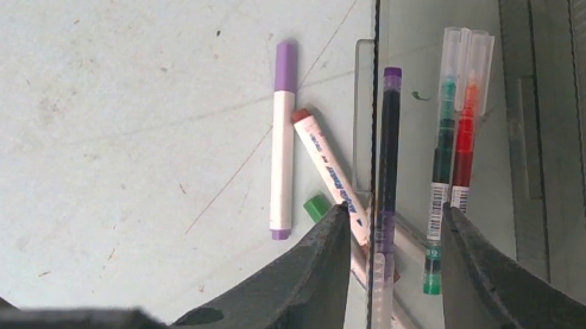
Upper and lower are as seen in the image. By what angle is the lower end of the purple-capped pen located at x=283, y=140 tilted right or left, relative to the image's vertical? 2 degrees left
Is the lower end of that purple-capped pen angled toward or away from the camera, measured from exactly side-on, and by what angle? 4 degrees toward
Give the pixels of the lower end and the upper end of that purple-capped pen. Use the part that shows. x=279, y=239 and x=286, y=41
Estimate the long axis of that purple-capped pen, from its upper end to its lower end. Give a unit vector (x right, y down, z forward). [-0.03, 1.00, -0.02]
